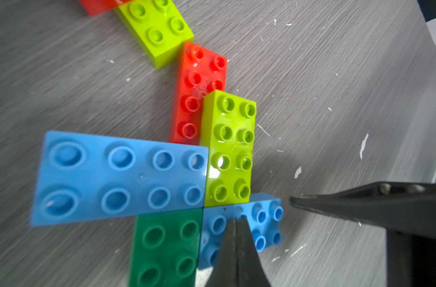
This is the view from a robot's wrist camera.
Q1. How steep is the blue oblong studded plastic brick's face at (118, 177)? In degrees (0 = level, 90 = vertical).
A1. 12°

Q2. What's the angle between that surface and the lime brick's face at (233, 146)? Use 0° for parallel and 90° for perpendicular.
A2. 5°

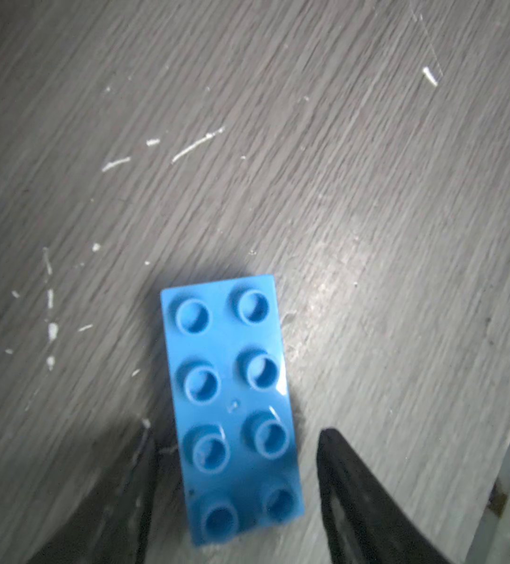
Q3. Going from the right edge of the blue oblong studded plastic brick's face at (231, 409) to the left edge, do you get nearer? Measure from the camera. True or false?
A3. True

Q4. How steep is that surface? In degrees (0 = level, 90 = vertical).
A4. 3°

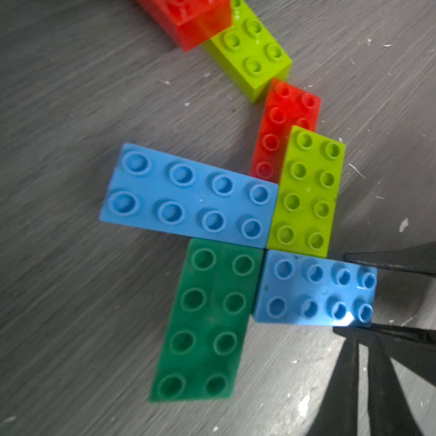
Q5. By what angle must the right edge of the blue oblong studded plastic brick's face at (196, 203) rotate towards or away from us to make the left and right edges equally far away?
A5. Turn it 8° away from us

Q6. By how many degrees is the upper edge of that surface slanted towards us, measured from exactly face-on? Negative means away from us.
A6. -5

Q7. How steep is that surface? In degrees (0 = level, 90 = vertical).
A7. 3°

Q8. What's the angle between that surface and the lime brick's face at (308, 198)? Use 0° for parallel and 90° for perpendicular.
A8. 3°

